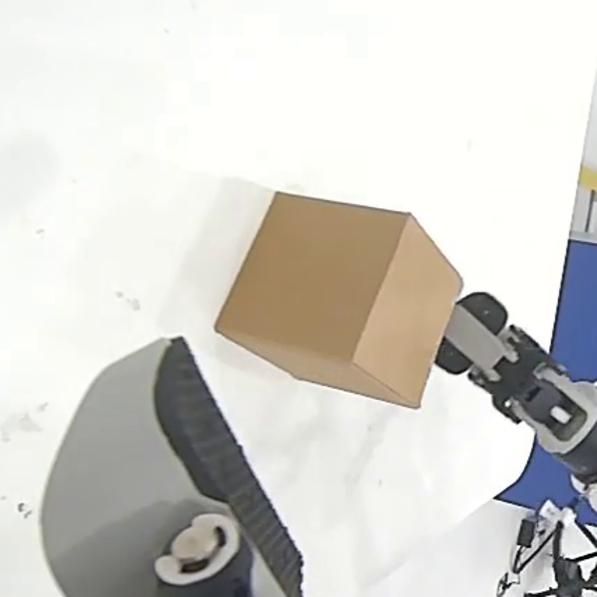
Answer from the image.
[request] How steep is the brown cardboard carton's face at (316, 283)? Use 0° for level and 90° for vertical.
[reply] 85°.
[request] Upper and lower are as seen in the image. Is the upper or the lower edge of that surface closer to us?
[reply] The lower edge.
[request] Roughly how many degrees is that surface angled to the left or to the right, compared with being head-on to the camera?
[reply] 29° to the left.
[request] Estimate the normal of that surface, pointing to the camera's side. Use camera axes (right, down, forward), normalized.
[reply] [-0.47, -0.35, -0.81]
